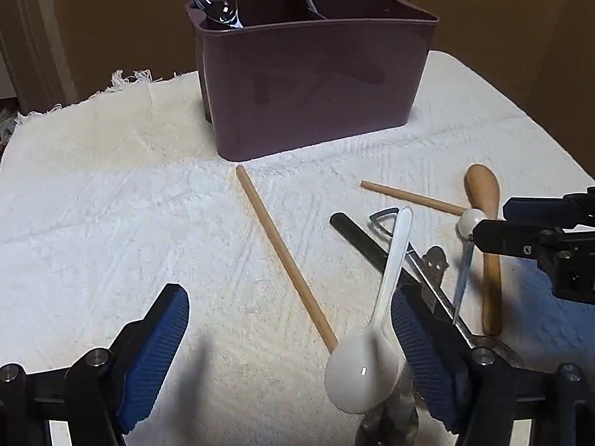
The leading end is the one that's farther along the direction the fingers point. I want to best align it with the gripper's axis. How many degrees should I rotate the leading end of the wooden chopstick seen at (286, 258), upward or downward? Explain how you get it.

Ends: upper (237, 165); lower (336, 349)
Axis, lower to upper (right, down, forward): [-0.44, -0.73, 0.53]
Fingers: [-0.03, -0.33, 0.94]
Result: Turn it 34° downward

